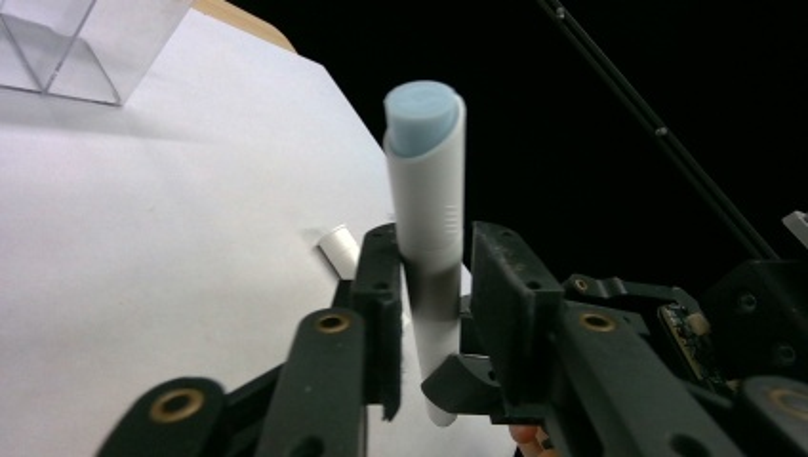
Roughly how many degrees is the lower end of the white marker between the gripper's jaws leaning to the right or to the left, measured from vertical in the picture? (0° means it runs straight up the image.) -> 4 degrees to the right
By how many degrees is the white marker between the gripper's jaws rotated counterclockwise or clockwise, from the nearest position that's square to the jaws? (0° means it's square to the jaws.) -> 6 degrees counterclockwise
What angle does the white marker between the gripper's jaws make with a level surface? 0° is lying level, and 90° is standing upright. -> 39 degrees
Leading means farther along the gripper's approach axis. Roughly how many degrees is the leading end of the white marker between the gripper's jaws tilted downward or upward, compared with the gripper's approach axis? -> 71 degrees downward
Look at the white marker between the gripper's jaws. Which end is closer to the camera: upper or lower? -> the upper end
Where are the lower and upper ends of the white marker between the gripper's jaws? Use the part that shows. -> (440,377) and (422,80)
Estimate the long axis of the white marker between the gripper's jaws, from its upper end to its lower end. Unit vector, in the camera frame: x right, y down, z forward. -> [0.09, 0.79, 0.61]
